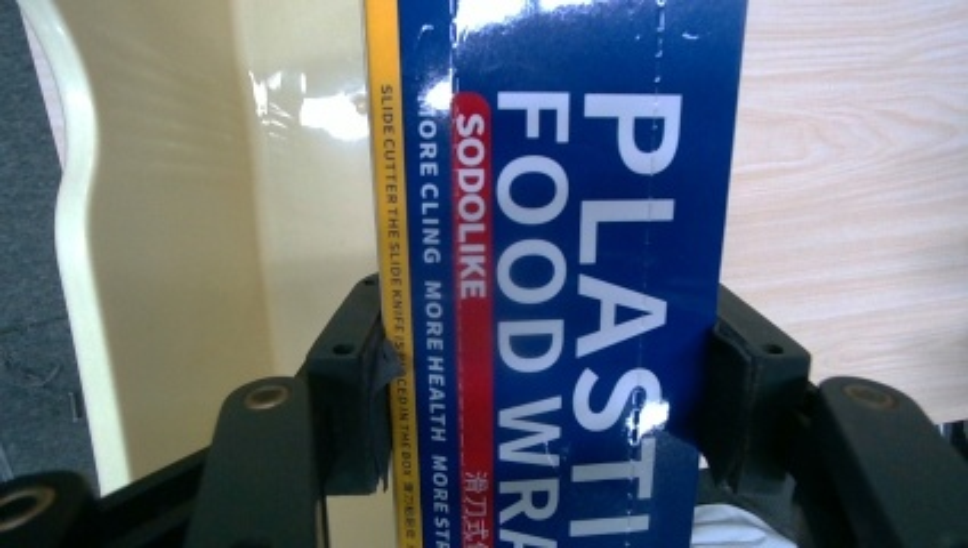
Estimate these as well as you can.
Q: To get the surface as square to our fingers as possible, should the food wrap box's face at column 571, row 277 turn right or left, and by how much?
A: turn it 4° left
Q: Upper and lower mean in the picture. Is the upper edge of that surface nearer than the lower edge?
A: yes
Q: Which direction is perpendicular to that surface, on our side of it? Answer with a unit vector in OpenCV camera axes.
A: (0.06, 0.20, -0.98)
